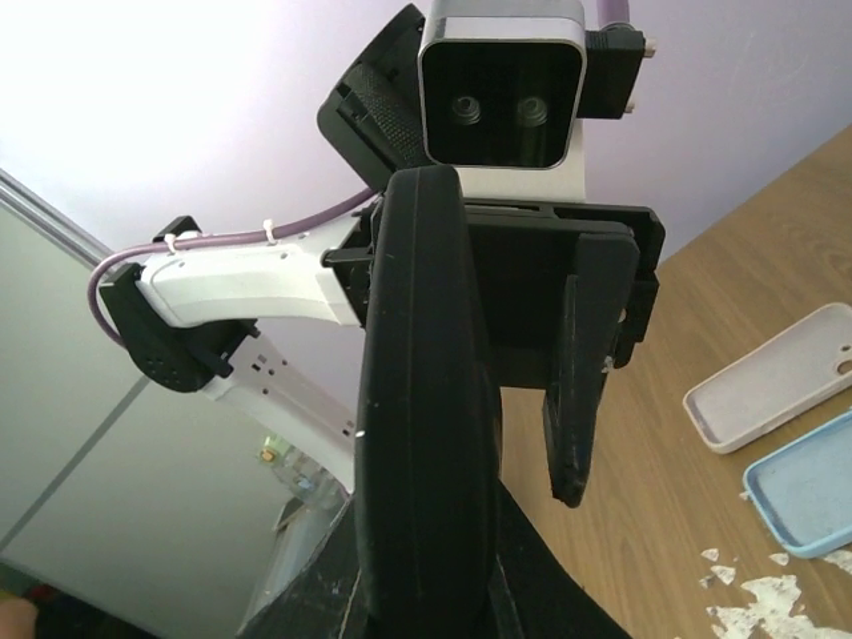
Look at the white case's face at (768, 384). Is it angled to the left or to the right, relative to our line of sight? left
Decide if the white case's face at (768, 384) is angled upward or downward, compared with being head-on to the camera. up
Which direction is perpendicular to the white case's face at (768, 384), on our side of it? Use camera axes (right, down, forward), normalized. [-0.72, -0.62, -0.31]
